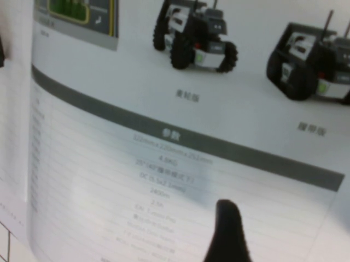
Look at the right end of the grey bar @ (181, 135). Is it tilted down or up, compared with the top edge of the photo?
Down
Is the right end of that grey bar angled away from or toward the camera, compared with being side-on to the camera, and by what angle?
Toward the camera by 20 deg
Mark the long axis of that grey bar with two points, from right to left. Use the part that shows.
(340, 187) and (26, 85)
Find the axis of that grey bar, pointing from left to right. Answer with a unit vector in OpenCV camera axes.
x=0.91, y=0.29, z=-0.30
